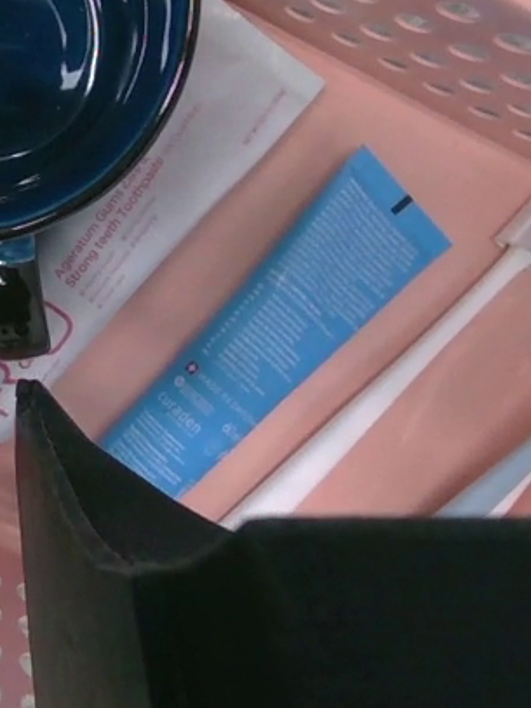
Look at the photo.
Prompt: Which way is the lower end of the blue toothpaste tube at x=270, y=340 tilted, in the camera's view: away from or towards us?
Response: towards us

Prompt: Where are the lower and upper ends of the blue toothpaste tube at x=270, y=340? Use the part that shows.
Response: x=135, y=477 and x=419, y=187

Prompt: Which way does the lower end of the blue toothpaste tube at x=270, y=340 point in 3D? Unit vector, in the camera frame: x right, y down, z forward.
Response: (-0.67, 0.73, -0.14)

